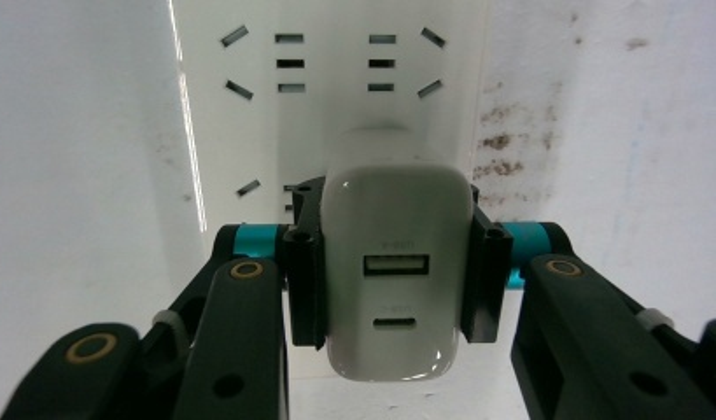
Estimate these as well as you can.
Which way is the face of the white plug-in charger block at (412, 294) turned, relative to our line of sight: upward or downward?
down
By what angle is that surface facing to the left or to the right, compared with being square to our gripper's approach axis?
1 deg right
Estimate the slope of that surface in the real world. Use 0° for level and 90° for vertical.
7 deg
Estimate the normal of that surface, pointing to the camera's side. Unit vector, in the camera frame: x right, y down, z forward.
[0.06, 0.27, -0.96]
